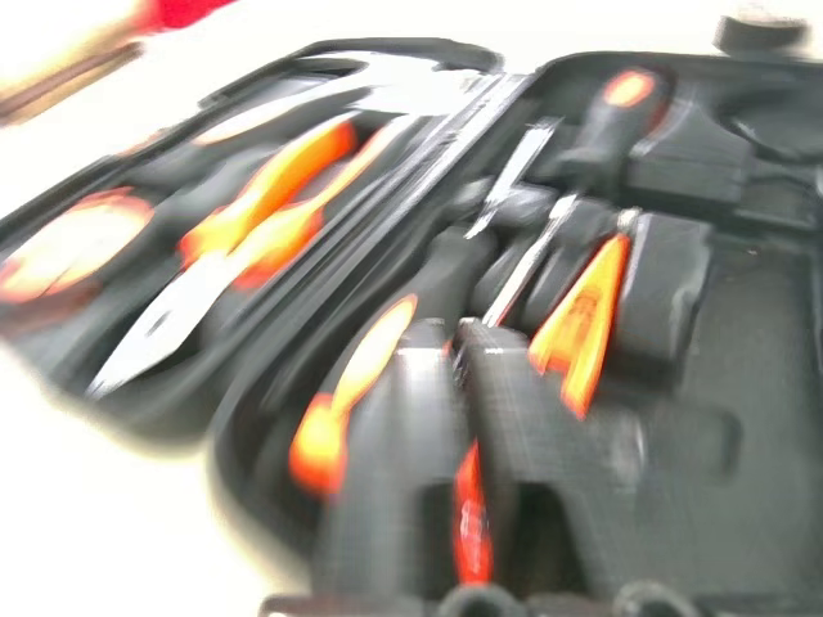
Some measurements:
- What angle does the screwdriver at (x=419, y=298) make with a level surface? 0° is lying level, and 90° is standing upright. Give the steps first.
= Ends: upper (x=558, y=122); lower (x=283, y=471)
Axis, lower to upper (right, down, forward): (0.50, -0.64, 0.59)
Up: (-0.13, -0.69, -0.71)
Result: 2 degrees
